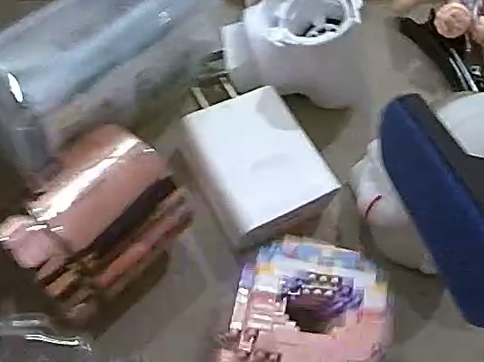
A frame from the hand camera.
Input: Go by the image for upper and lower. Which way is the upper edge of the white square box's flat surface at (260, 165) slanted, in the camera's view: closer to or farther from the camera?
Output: farther from the camera
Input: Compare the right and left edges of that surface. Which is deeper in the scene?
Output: the right edge
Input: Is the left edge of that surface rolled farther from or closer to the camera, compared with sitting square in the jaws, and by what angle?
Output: 2° closer to the camera
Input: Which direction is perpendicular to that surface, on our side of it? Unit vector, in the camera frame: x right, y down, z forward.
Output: [0.17, -0.41, -0.89]
